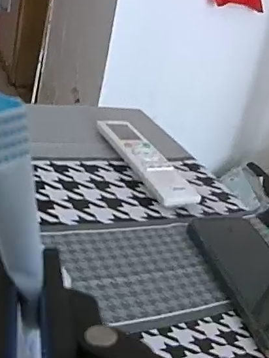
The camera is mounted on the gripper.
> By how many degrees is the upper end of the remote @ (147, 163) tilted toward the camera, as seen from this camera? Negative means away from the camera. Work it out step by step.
Ends: upper (102, 117); lower (191, 210)
Axis, lower to upper (right, down, forward): [-0.46, -0.53, 0.71]
Result: -47
